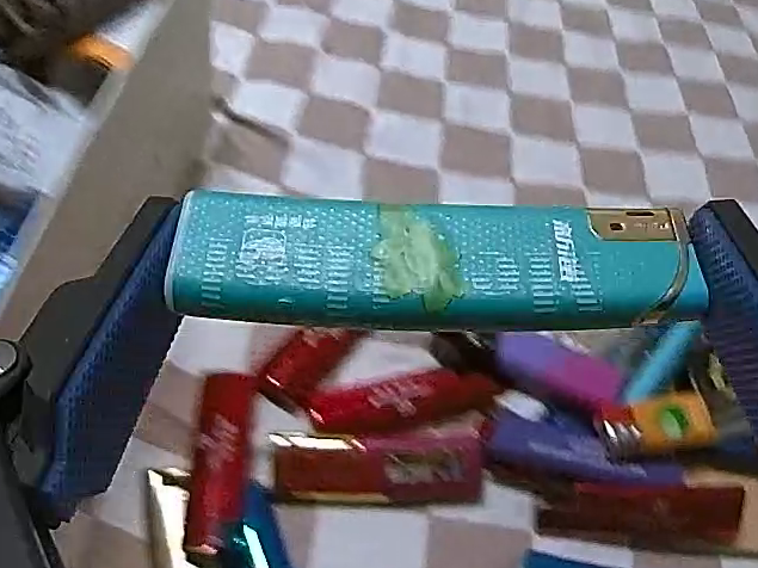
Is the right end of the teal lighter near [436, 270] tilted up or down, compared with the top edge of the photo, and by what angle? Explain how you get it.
Ends: right [706, 269]; left [167, 247]
Result: 2° down

